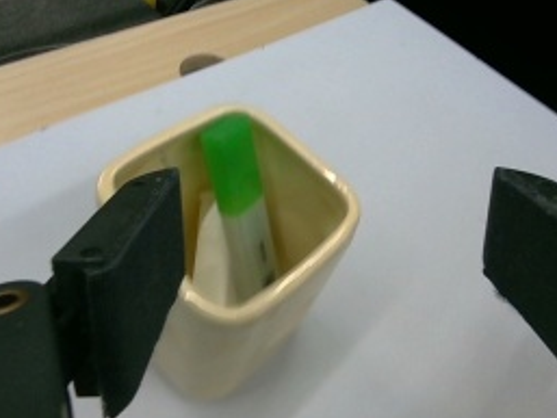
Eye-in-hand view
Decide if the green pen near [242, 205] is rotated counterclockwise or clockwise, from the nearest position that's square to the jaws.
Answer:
Counterclockwise
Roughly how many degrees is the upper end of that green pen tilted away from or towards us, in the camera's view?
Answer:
26 degrees towards us
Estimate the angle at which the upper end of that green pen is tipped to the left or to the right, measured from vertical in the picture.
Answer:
12 degrees to the left
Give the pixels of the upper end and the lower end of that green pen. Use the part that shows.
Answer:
[223, 115] and [261, 296]
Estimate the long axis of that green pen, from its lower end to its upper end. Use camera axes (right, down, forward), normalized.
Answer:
(-0.16, -0.88, -0.45)
